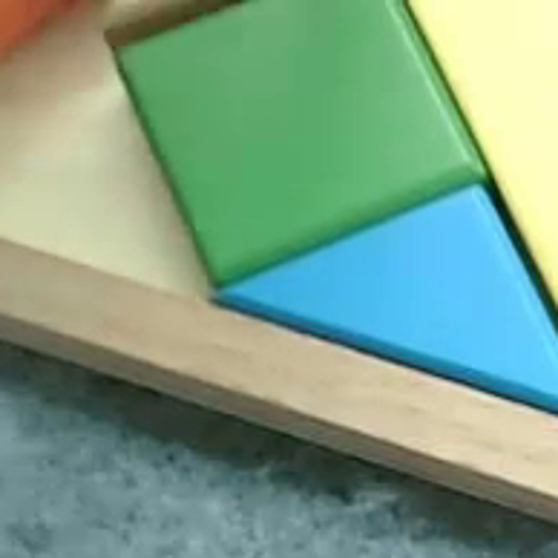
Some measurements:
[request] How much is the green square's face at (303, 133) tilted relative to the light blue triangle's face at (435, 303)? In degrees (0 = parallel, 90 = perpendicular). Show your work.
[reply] Normal (right, down, forward): [-0.30, -0.49, -0.82]
Other normal: [-0.30, -0.50, -0.81]
Result: 1°
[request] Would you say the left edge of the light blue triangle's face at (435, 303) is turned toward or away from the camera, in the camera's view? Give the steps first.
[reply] Normal (right, down, forward): [-0.30, -0.50, -0.81]
Result: away
